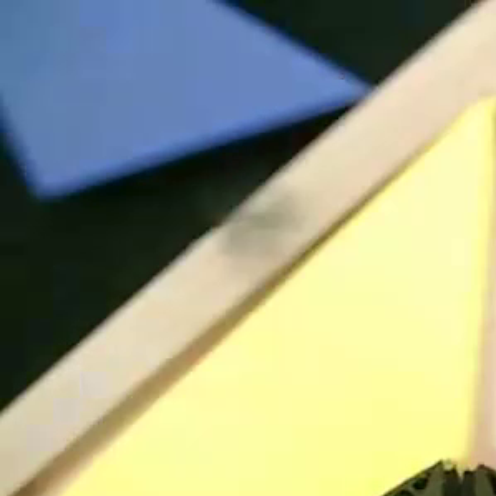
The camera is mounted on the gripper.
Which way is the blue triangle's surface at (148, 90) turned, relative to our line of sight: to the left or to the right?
left

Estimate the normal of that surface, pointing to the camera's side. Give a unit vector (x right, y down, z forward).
(-0.24, 0.07, -0.97)

